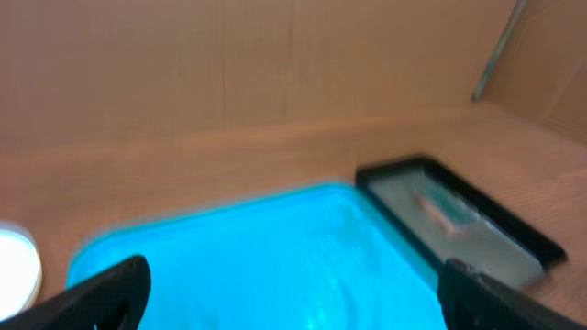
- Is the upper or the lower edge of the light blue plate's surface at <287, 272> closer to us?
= the lower edge
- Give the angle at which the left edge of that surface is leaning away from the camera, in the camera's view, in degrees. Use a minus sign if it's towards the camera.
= -7
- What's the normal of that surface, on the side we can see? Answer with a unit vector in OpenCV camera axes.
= x=0.12, y=-0.79, z=-0.60
